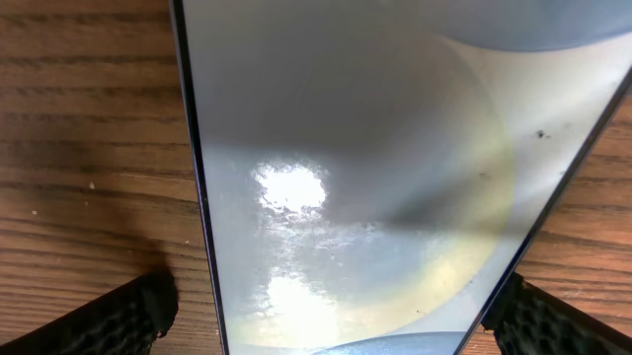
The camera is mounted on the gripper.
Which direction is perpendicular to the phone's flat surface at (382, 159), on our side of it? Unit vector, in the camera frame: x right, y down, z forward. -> x=-0.01, y=0.55, z=-0.84
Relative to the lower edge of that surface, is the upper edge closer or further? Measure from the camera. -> closer
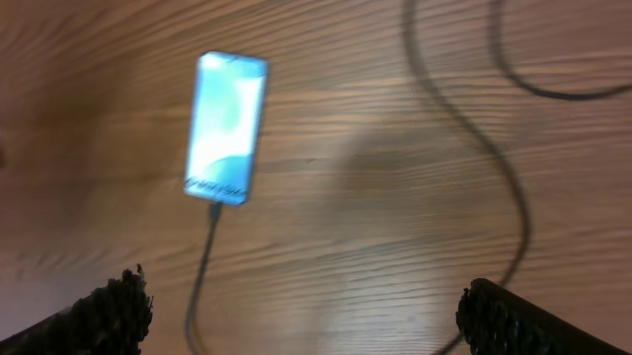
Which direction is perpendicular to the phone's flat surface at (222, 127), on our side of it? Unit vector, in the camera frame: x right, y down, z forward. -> x=-0.19, y=0.14, z=-0.97
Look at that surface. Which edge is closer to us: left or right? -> right
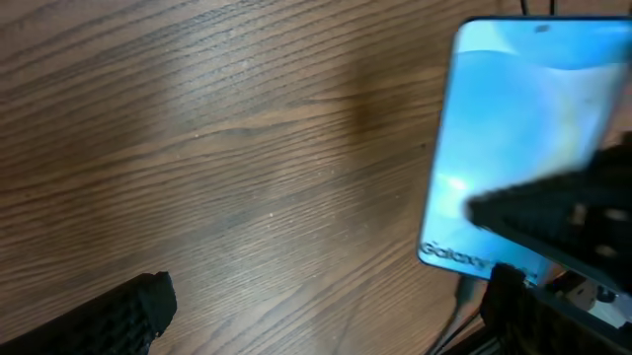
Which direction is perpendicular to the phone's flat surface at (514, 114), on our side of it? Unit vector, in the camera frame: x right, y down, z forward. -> x=-0.32, y=0.39, z=-0.86
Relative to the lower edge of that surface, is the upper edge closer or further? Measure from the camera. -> closer
